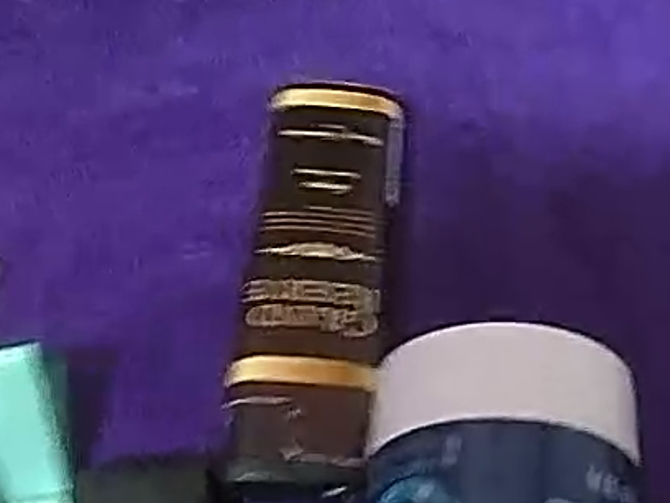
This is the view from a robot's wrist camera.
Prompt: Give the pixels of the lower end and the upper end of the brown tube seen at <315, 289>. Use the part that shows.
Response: <284, 494> and <352, 85>

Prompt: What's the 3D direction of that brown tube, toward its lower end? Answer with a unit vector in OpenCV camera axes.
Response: x=-0.13, y=0.80, z=-0.58

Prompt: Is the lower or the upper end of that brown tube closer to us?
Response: Lower.

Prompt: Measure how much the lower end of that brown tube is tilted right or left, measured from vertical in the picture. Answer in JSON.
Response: {"direction": "left", "degrees": 9}

